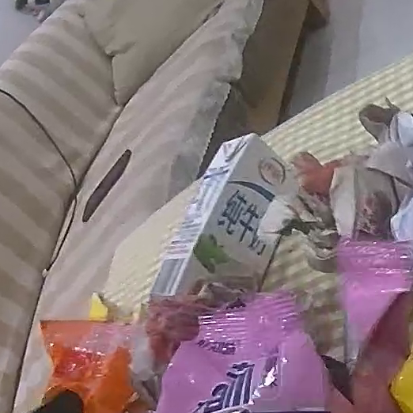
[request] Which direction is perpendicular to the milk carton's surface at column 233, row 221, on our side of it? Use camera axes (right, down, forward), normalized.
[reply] x=0.45, y=-0.13, z=-0.88
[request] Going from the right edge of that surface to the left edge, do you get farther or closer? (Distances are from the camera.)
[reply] closer
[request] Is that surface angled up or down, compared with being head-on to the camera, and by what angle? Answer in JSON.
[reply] {"direction": "up", "degrees": 7}
